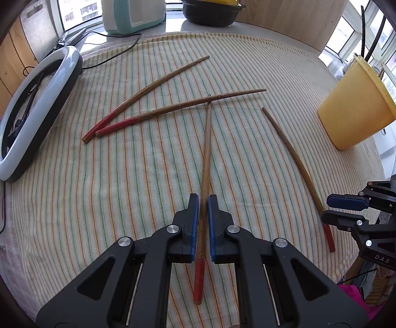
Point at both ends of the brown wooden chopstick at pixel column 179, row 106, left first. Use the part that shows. column 95, row 135 and column 266, row 89
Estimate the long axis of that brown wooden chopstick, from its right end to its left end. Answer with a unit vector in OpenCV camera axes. (-0.90, 0.35, -0.25)
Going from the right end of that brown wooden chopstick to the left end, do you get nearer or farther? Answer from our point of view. nearer
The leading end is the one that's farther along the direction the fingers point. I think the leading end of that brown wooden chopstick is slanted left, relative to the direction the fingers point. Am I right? nope
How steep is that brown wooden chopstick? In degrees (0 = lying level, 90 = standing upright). 0 degrees
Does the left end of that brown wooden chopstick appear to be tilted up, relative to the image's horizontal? nope
